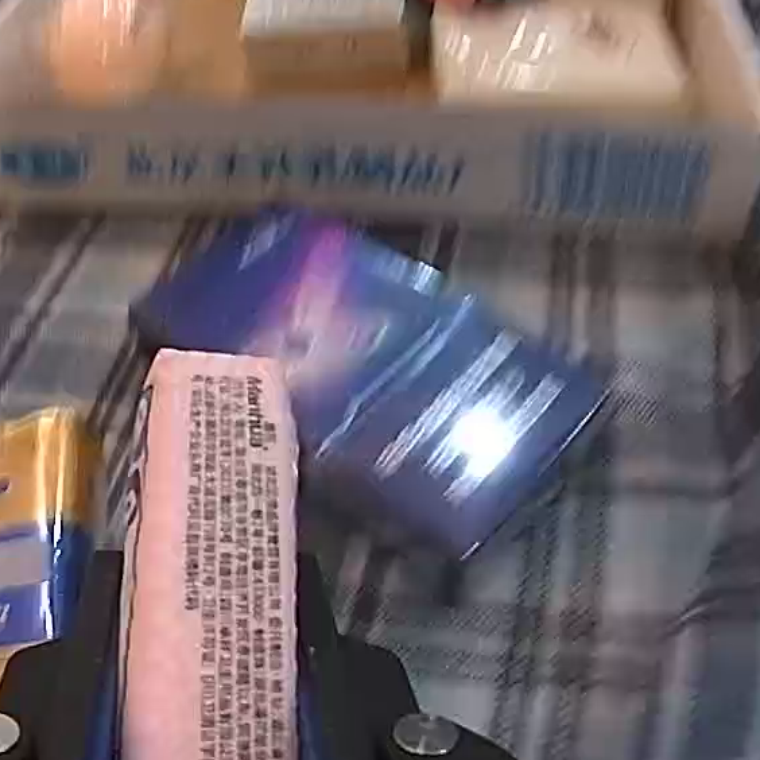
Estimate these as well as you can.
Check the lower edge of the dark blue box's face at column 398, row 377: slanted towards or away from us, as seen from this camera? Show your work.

Normal (right, down, forward): [-0.03, -0.61, -0.79]
Result: Towards.

